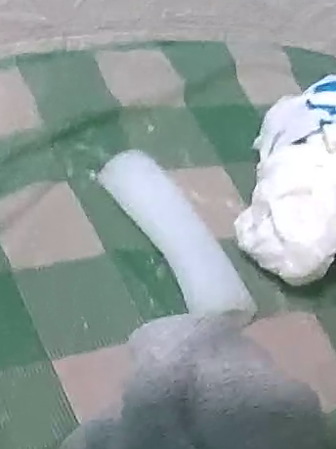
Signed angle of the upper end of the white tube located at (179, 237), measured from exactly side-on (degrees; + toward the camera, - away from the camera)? -31
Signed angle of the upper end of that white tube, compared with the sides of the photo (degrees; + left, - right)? 35
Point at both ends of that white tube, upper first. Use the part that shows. (117, 154) and (236, 323)
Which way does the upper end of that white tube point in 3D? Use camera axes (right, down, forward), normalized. [-0.47, -0.71, 0.53]
